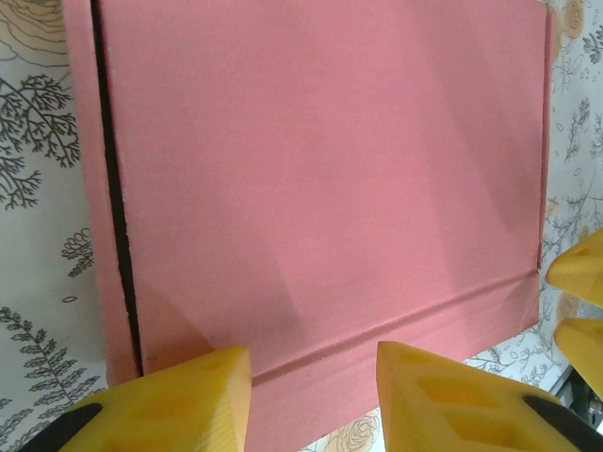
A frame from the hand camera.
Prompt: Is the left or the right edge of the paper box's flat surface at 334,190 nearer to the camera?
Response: Left.

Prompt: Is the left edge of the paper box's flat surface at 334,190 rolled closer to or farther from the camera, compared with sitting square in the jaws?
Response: Closer.

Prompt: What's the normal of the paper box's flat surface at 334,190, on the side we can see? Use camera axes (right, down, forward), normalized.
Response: x=0.53, y=0.07, z=-0.84

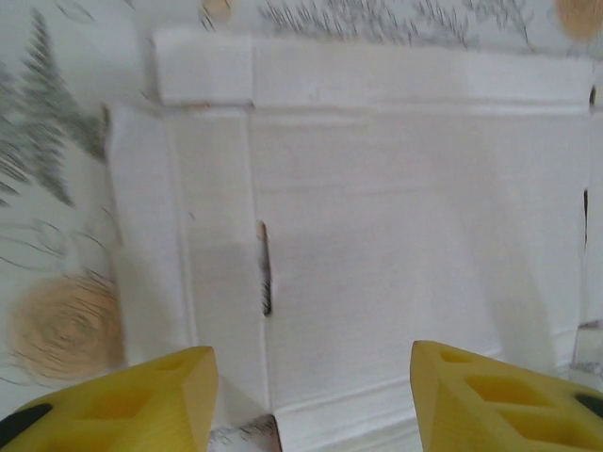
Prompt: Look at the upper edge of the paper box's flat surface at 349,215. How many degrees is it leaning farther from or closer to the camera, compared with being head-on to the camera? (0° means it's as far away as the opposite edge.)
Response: 6° closer.

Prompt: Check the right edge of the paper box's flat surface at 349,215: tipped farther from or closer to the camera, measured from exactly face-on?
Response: Farther.

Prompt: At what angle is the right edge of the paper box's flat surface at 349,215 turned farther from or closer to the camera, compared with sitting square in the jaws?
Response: 21° farther.

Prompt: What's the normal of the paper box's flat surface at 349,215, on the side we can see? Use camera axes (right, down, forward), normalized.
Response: x=0.34, y=0.12, z=-0.93

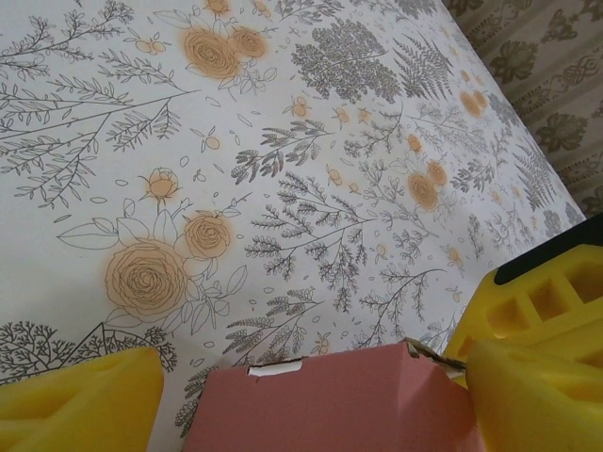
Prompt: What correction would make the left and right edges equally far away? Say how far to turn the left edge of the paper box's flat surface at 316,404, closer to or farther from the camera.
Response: Turn it 54° closer to the camera.

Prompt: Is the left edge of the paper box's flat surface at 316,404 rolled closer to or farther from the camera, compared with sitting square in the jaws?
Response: Farther.

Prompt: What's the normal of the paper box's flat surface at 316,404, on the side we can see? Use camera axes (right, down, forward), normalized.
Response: x=-0.79, y=-0.50, z=-0.35

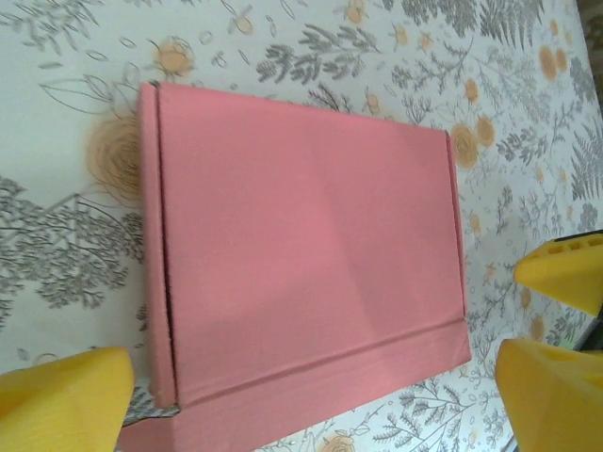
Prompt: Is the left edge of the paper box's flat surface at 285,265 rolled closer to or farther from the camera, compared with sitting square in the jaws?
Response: Closer.

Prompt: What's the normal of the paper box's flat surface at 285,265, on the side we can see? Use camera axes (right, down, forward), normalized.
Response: x=0.55, y=-0.10, z=-0.83

